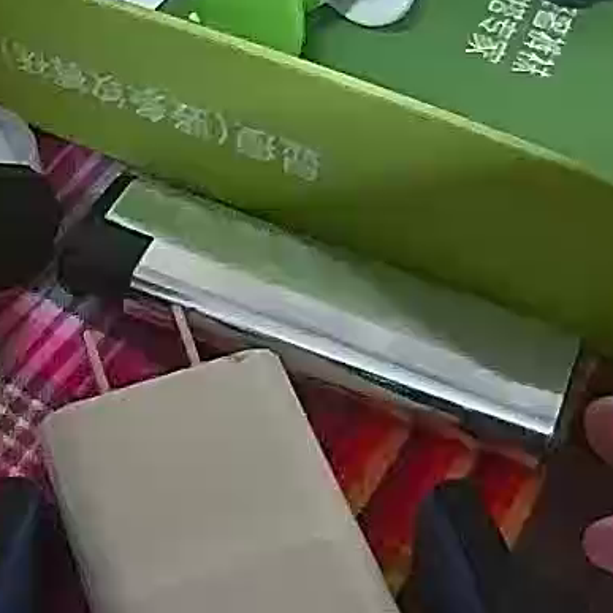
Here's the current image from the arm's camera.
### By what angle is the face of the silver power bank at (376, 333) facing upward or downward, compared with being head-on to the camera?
up by 35 degrees

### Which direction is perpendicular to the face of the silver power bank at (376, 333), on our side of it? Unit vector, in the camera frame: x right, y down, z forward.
(0.04, -0.60, -0.80)

